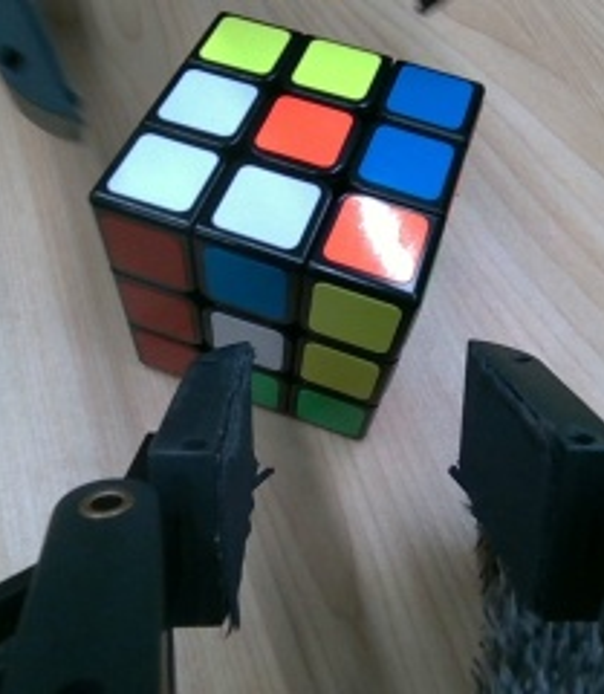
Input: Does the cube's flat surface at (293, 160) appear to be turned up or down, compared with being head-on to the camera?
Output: up
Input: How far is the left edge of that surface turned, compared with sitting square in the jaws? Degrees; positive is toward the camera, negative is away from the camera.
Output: 3
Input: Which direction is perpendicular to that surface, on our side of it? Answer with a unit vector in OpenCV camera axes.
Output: x=0.06, y=-0.47, z=-0.88
